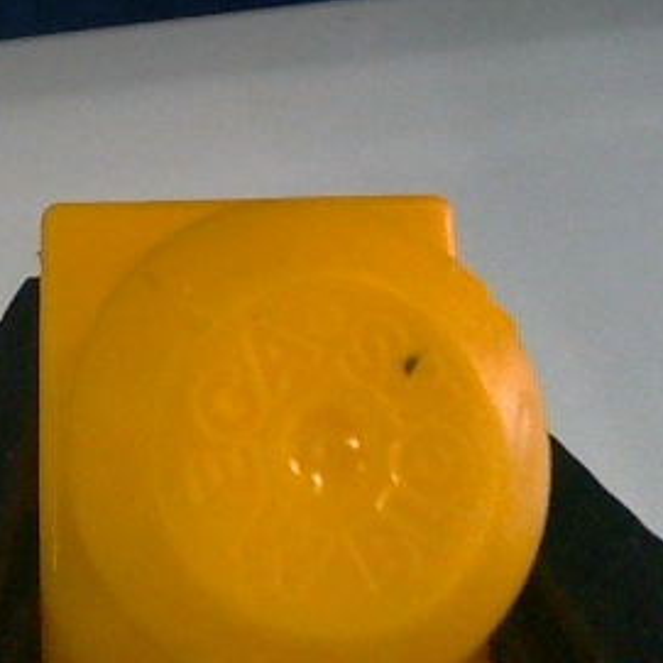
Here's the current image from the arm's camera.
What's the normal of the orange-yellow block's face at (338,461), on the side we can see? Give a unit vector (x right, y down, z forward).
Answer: [0.22, -0.15, -0.96]
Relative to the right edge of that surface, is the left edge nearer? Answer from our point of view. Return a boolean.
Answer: true
